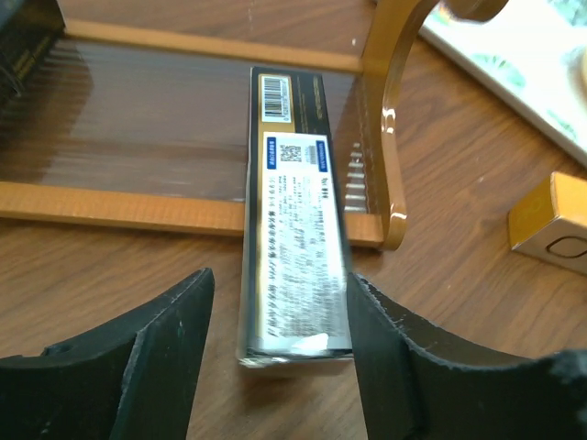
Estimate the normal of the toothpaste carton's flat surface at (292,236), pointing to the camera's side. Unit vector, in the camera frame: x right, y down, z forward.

x=0.10, y=-0.55, z=-0.83

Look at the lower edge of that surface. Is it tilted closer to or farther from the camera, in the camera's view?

closer to the camera

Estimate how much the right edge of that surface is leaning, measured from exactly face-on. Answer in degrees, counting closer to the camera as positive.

-6

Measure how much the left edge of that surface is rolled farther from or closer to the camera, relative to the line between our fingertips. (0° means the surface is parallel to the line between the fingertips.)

closer to the camera by 5 deg

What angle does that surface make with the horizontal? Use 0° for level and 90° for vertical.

3 deg

